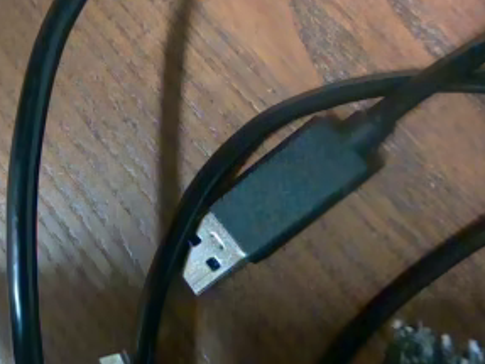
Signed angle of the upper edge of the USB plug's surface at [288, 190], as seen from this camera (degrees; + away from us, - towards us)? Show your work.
Normal (right, down, forward): (0.07, -0.11, -0.99)
Result: 5

